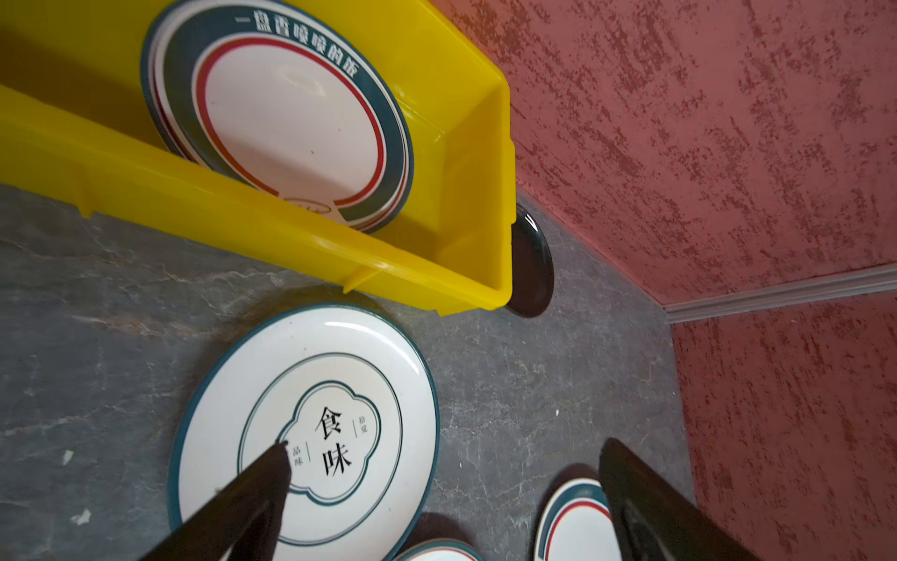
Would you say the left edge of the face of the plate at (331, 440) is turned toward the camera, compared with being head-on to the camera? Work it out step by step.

Normal (right, down, forward): (0.63, -0.25, -0.74)
Result: Yes.

